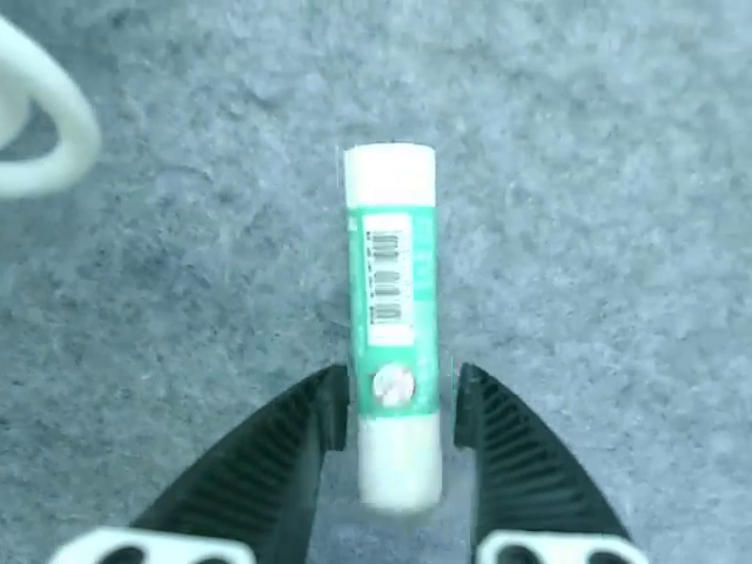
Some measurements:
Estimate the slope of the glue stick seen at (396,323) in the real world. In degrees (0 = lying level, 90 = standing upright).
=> 9°.
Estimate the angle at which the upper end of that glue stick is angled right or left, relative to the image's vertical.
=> Left by 2°.
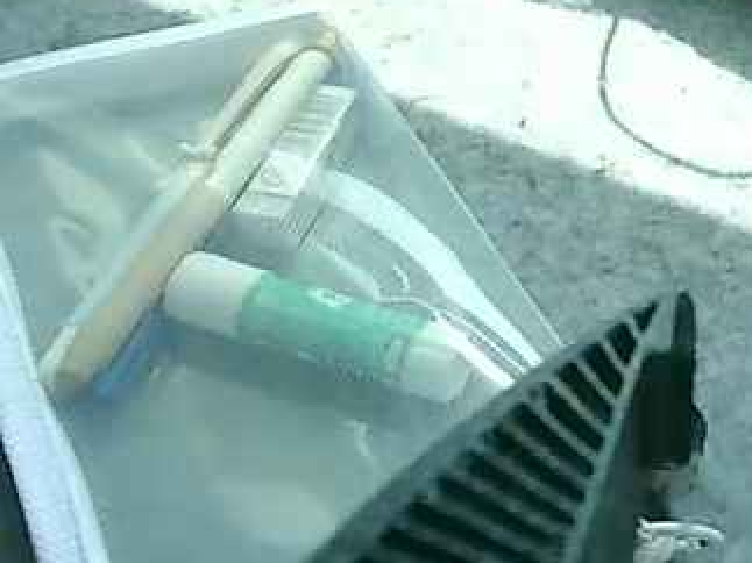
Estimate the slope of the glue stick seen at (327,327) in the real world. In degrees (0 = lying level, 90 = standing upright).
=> 0°.
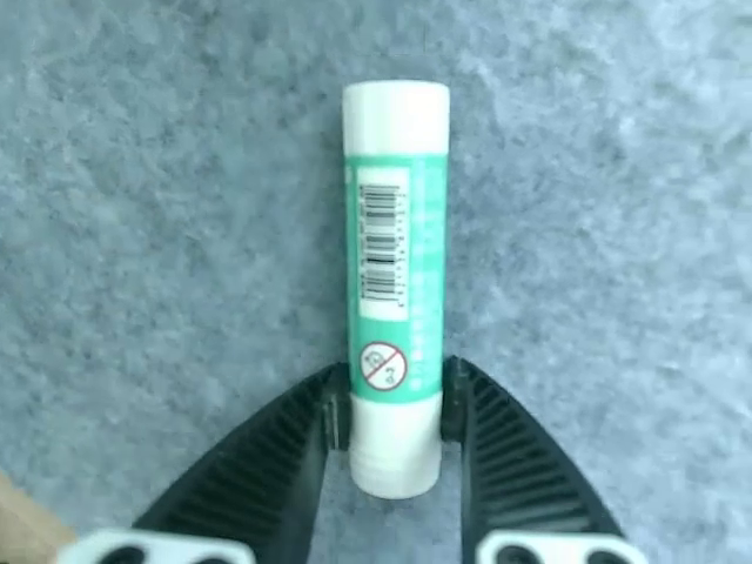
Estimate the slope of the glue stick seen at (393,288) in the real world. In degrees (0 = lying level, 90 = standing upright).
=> 0°.
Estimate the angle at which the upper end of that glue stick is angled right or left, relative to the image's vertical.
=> 0°.
